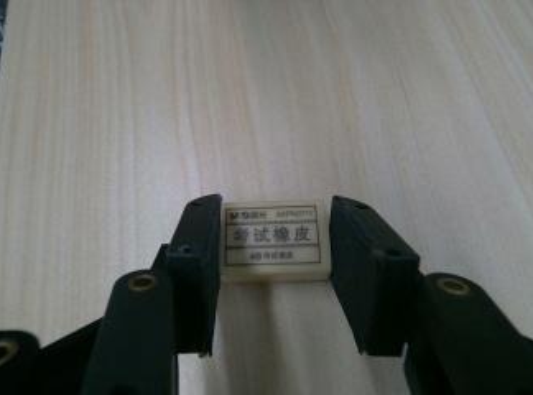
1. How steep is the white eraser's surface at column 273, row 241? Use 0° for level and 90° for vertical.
3 deg
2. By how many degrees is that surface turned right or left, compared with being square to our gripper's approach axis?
left by 8 deg
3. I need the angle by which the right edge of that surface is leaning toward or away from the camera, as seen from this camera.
toward by 1 deg
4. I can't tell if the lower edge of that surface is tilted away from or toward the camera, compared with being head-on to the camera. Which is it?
toward
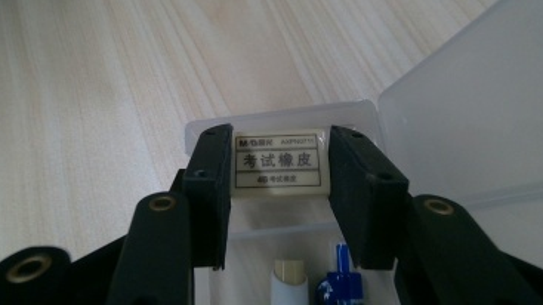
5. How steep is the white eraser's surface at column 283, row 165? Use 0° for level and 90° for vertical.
9 deg
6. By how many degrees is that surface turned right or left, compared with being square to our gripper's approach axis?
left by 5 deg
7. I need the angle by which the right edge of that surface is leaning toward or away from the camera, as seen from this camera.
away by 2 deg
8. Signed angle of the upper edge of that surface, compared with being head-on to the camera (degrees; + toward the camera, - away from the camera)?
-5
